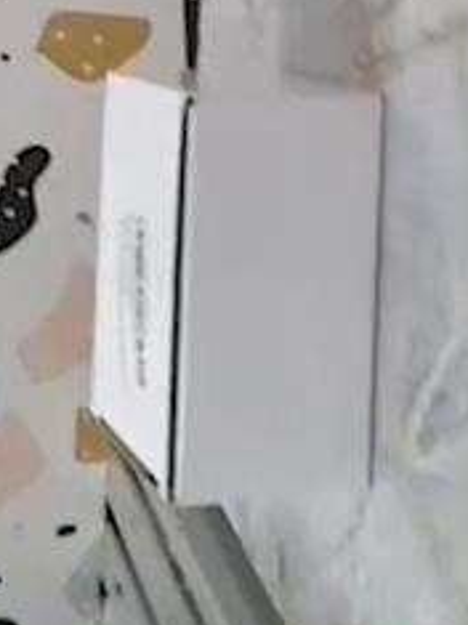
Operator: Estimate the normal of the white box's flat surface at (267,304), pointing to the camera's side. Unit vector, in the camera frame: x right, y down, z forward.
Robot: (0.26, 0.16, -0.95)
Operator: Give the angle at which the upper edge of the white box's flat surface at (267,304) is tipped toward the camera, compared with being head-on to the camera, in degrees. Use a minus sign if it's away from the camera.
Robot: 10
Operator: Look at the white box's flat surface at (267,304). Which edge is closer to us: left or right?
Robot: Left
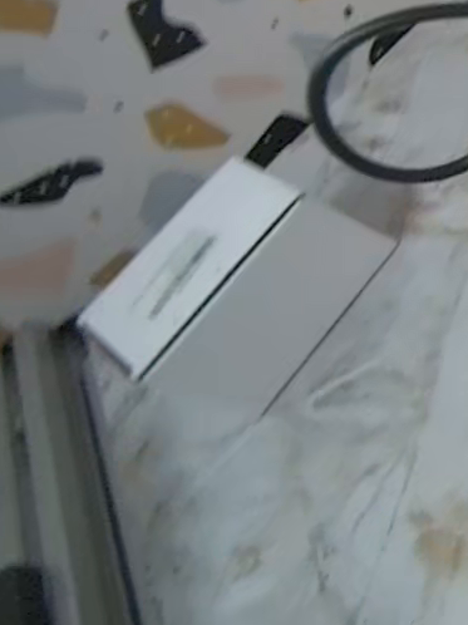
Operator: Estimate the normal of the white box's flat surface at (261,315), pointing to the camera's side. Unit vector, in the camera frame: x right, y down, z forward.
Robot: (0.28, 0.28, -0.92)
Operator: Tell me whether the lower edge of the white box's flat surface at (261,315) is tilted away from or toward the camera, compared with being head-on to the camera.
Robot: Away
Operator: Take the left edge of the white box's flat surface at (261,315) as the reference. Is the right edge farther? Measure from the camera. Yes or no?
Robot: Yes
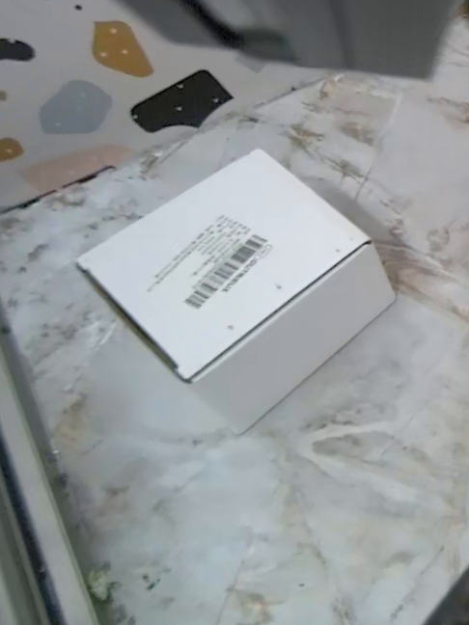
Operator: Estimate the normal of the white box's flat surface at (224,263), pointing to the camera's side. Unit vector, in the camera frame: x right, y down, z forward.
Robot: (-0.38, -0.53, -0.75)
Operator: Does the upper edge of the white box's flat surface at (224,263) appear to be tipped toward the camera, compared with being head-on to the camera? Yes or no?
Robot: No
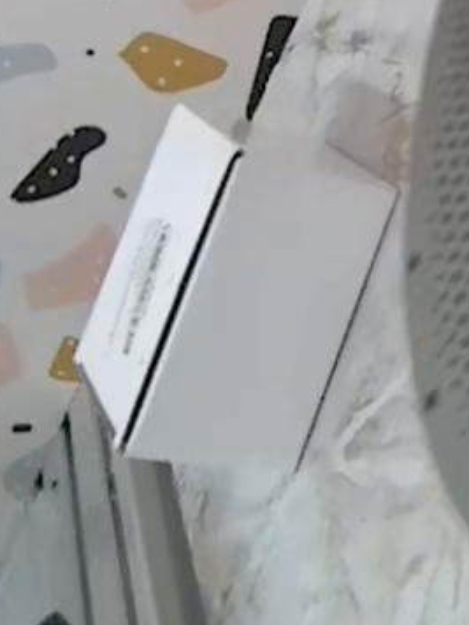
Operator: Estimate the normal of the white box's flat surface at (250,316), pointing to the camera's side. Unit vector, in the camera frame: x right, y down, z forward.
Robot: (0.19, 0.26, -0.95)
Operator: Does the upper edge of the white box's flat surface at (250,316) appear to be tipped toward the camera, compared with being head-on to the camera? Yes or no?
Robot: Yes
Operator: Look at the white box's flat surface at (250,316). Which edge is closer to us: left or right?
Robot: Left
